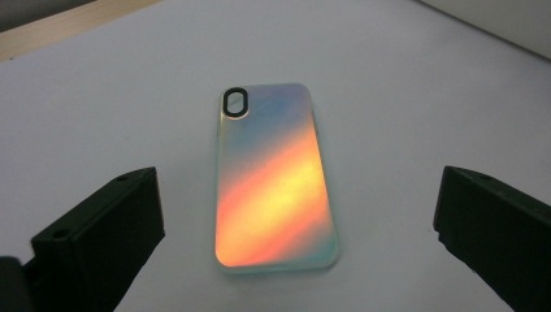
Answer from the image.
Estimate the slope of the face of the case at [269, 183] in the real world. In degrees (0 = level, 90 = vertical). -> 0 degrees
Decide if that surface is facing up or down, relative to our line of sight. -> up
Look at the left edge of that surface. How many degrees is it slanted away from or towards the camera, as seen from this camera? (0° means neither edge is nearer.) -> towards by 1 degree
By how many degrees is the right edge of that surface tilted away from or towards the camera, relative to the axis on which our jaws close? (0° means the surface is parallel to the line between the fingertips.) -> away by 1 degree
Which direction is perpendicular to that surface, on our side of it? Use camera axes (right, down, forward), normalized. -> (0.03, -0.56, -0.83)
